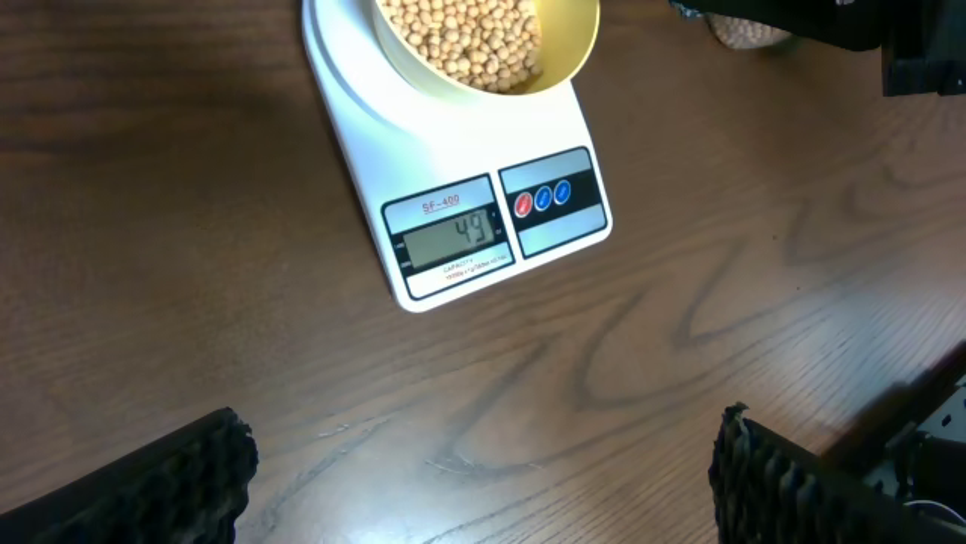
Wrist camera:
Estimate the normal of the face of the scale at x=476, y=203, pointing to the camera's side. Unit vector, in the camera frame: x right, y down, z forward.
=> x=0.41, y=-0.01, z=-0.91
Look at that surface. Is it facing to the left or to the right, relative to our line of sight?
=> to the right
